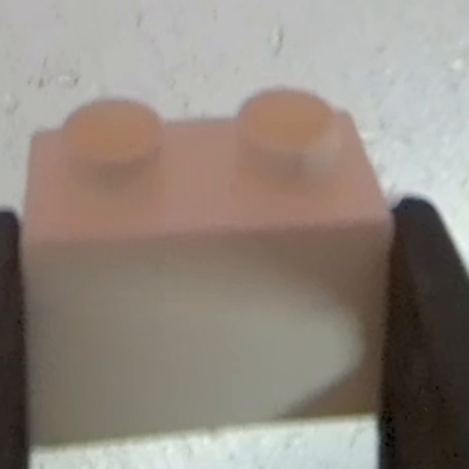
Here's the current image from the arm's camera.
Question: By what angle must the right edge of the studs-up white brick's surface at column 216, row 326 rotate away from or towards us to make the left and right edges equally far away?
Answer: Turn it towards us by 8°

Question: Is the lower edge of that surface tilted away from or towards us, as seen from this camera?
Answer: Away

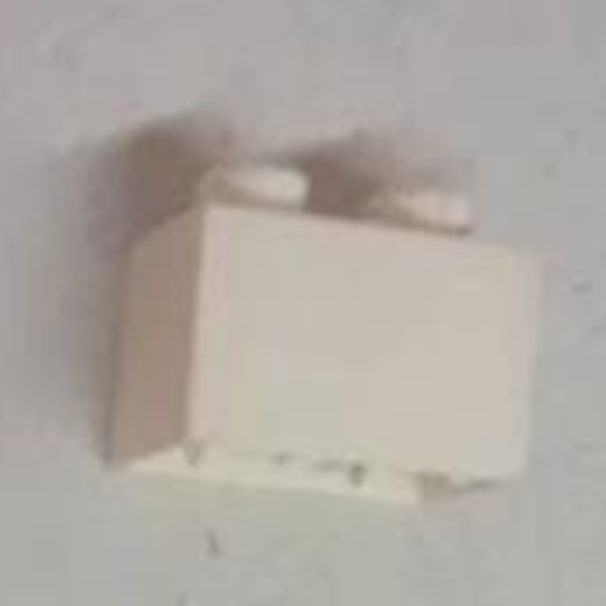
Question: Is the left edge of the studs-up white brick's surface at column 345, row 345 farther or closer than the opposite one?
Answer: Closer

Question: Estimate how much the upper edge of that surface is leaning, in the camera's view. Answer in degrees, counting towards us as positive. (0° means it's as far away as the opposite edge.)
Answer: -10

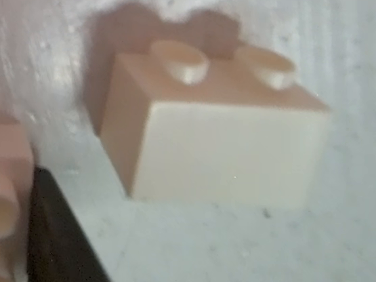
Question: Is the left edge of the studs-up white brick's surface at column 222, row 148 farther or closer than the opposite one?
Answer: Closer

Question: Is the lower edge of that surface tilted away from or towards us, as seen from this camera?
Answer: Away

